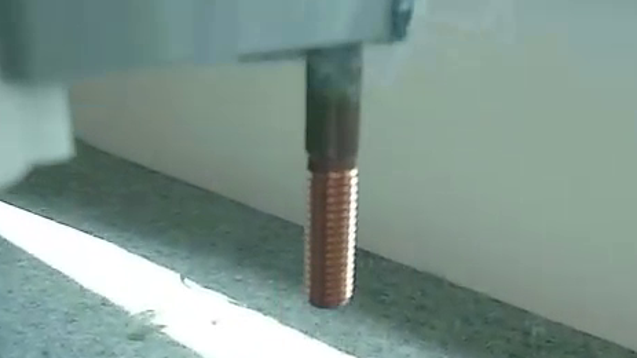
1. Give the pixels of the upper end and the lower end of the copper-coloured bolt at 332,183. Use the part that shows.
330,46 and 333,307
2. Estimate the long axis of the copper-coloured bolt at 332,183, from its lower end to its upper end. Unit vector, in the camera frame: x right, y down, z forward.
(-0.03, -0.99, -0.17)
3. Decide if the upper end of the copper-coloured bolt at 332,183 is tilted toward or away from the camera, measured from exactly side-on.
Toward.
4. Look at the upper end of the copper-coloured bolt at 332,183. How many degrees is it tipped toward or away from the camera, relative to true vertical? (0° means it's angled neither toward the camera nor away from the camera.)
Away by 8 degrees.
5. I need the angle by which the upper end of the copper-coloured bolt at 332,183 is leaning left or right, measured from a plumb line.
Left by 10 degrees.
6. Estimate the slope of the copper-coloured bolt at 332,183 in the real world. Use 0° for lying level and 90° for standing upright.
77 degrees.
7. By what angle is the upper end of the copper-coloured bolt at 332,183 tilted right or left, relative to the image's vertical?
Left by 1 degree.
